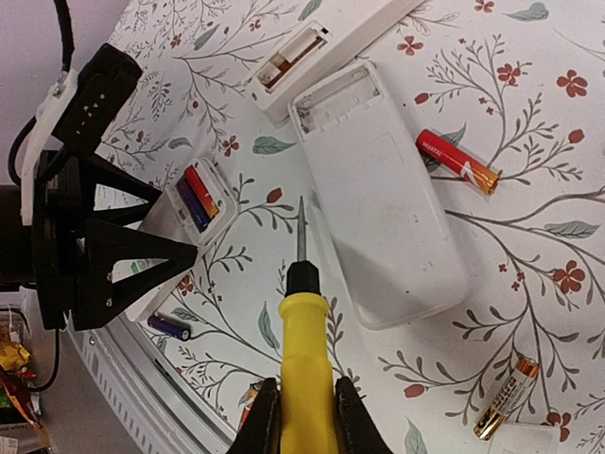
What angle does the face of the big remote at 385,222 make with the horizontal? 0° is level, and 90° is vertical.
1 degree.
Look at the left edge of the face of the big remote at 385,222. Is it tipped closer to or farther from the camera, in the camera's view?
Farther from the camera.
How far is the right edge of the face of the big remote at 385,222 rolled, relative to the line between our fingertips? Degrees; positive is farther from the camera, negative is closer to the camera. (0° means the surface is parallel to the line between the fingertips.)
-29
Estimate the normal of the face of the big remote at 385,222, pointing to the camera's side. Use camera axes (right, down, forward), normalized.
[-0.50, -0.10, -0.86]
